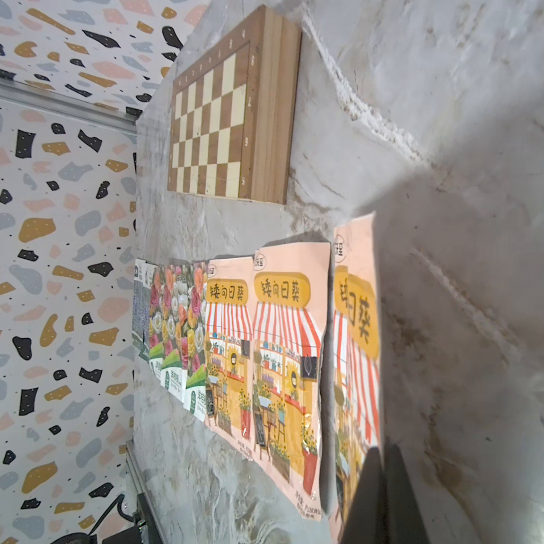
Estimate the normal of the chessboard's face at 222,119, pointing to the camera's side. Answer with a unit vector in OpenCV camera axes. (-0.90, -0.02, -0.44)
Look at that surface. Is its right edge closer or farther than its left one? closer
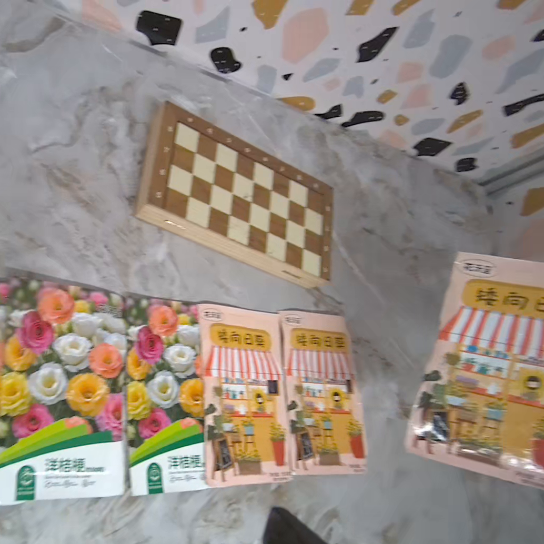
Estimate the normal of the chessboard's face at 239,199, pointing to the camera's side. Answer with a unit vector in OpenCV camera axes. (0.71, -0.29, -0.64)
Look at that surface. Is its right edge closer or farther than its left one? farther
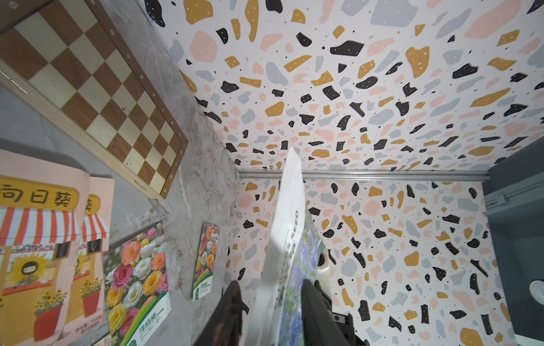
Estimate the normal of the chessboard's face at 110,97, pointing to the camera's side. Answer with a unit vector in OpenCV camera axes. (0.99, 0.02, -0.15)
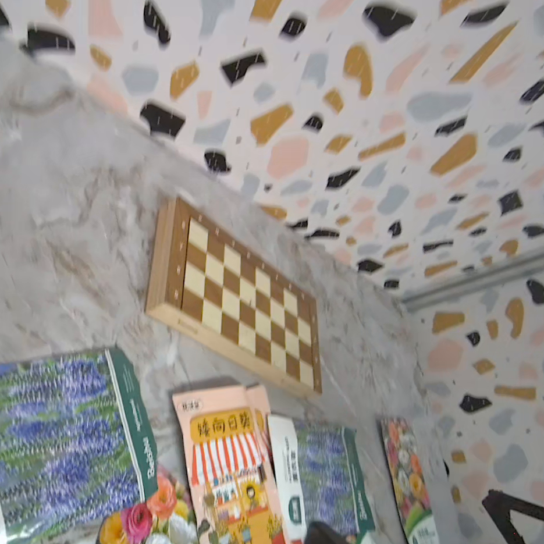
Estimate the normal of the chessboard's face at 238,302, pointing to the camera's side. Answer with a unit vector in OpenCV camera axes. (0.79, -0.40, -0.46)
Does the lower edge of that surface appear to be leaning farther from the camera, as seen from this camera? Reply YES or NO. NO
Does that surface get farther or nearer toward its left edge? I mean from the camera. nearer
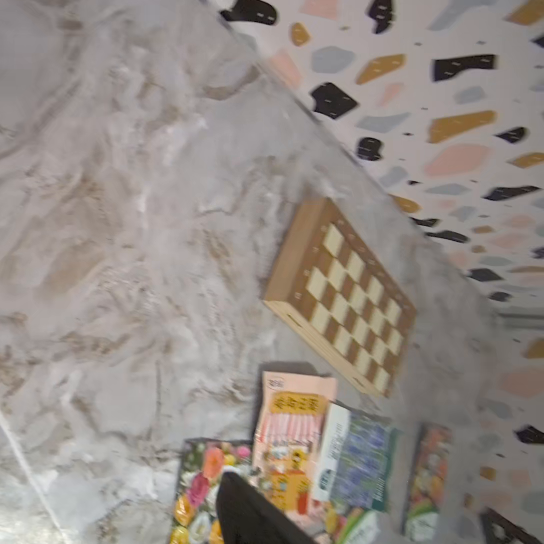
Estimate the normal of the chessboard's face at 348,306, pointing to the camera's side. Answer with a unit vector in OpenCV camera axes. (0.82, -0.01, -0.57)
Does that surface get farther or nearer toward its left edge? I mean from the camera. nearer
